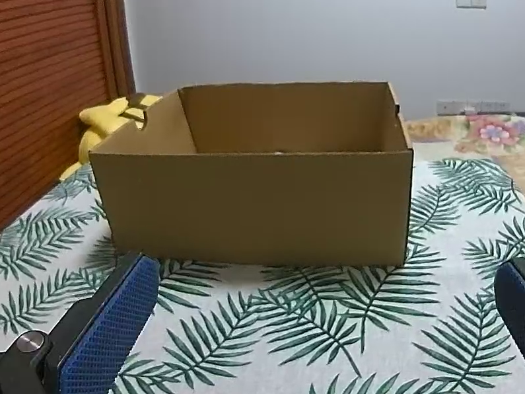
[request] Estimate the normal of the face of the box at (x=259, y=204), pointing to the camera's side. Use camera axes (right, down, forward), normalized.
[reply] (-0.19, 0.54, -0.82)
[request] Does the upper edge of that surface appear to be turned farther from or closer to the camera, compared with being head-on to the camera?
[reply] closer to the camera
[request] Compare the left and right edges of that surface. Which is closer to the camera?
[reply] the right edge
